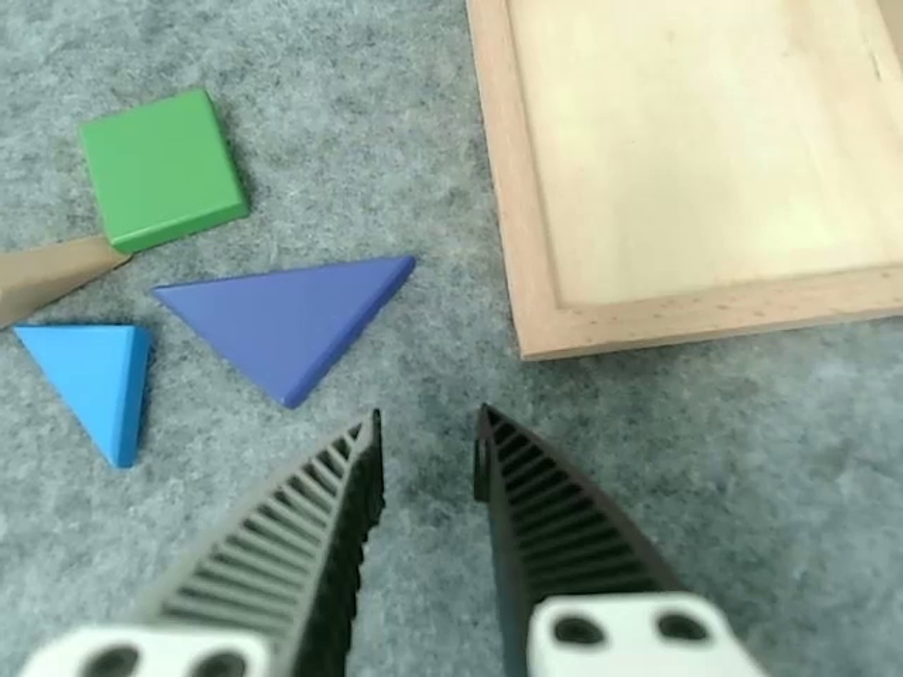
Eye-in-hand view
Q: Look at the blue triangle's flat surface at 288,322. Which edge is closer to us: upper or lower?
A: the lower edge
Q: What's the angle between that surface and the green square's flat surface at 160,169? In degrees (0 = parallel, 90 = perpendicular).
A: 1°
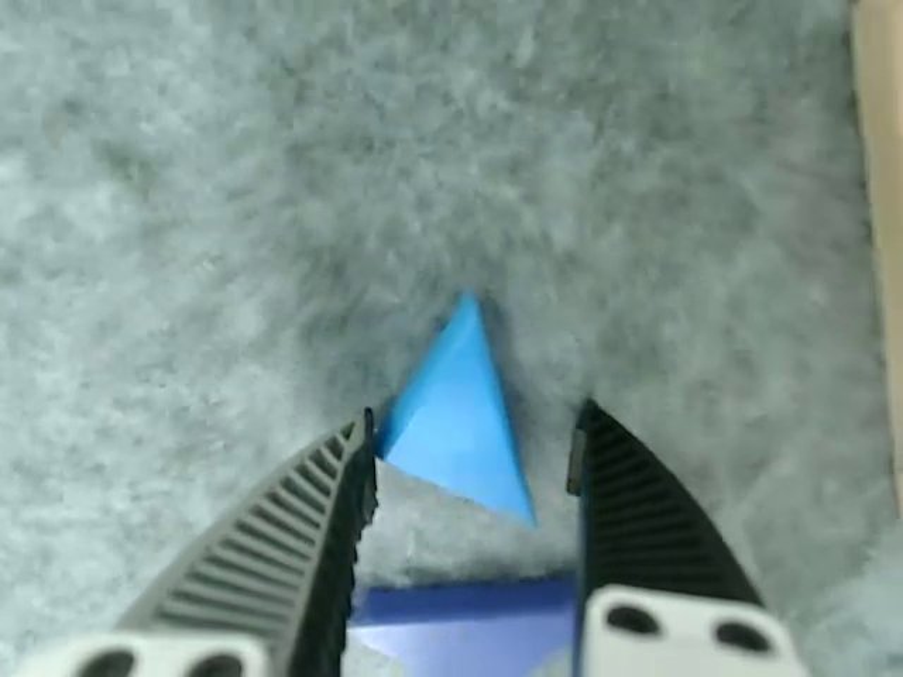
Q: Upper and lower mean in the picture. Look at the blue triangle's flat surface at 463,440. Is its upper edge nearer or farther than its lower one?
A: nearer
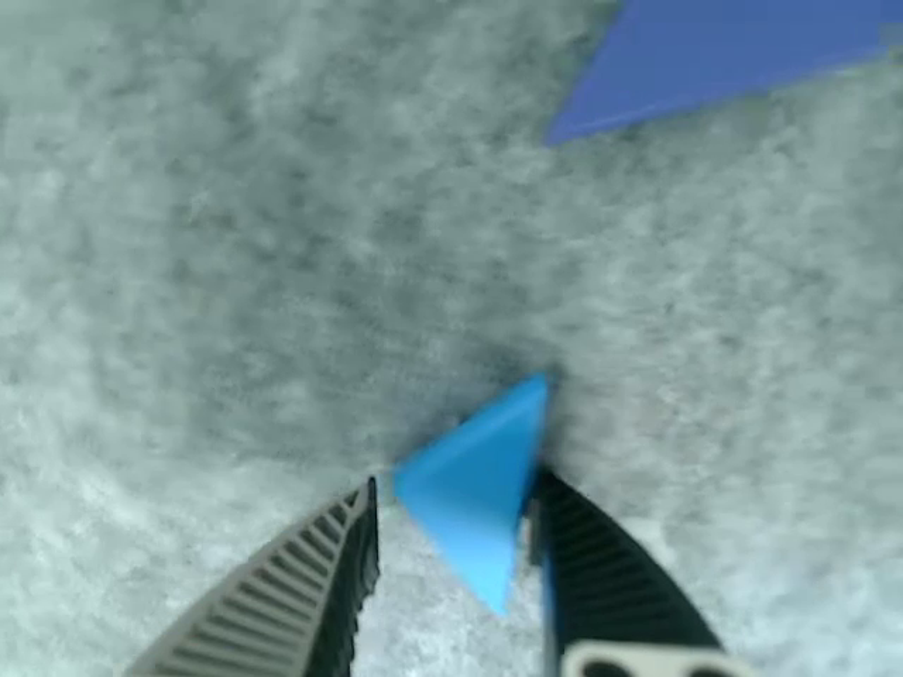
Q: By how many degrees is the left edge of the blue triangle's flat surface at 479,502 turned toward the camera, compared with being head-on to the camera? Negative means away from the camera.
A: -6
